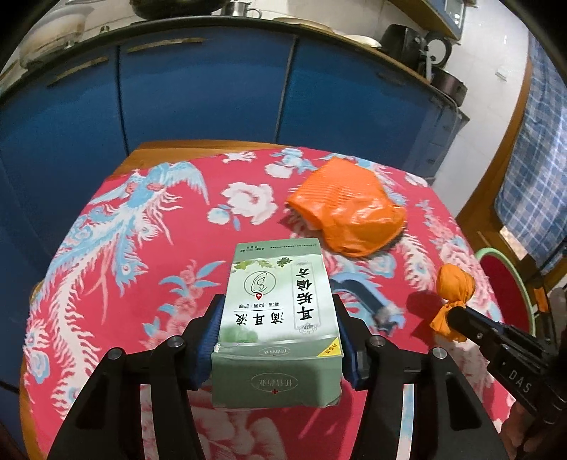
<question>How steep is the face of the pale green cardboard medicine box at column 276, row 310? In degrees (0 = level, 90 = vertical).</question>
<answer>19°</answer>
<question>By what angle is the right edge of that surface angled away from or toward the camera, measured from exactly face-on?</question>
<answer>7° toward the camera</answer>
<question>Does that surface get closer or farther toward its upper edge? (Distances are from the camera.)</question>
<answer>farther</answer>
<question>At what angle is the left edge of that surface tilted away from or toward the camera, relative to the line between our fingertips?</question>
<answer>6° away from the camera</answer>
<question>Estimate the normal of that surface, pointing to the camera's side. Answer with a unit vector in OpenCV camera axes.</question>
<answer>(-0.09, -0.83, -0.55)</answer>
